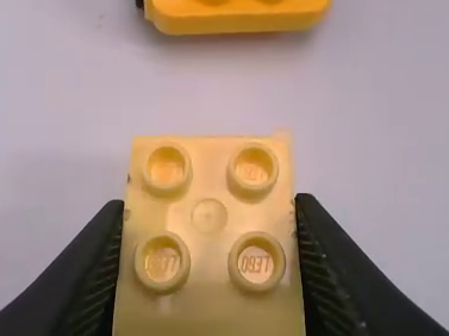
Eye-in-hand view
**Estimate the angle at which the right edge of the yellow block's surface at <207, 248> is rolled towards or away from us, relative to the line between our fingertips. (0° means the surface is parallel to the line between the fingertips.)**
away from us by 3 degrees

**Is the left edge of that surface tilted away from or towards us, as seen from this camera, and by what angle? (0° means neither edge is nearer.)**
towards us by 2 degrees

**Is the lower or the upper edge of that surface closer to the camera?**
the lower edge

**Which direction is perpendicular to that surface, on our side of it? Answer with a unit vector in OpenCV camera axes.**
x=0.07, y=-0.32, z=-0.95

